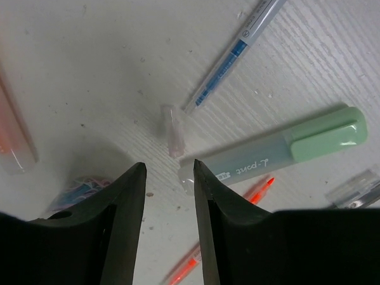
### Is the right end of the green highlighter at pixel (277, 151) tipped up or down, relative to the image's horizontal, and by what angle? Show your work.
Ends: right (367, 123); left (204, 174)
Result: Up by 17°

